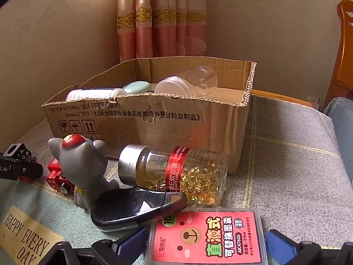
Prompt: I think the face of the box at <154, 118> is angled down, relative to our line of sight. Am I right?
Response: yes

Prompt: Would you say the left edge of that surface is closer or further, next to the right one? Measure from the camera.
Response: further

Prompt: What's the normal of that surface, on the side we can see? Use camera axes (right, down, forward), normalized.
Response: x=-0.34, y=0.48, z=-0.81

